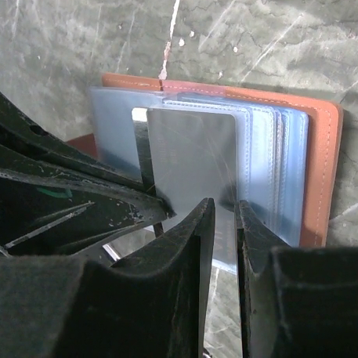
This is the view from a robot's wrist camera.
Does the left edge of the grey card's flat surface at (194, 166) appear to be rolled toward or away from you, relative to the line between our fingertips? Away.
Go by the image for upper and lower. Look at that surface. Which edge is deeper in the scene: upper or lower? Lower.
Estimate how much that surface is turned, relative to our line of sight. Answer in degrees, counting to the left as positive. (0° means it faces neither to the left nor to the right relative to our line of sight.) 36
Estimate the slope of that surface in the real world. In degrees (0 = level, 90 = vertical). 11 degrees.
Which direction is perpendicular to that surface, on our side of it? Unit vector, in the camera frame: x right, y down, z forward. [-0.58, 0.38, -0.72]
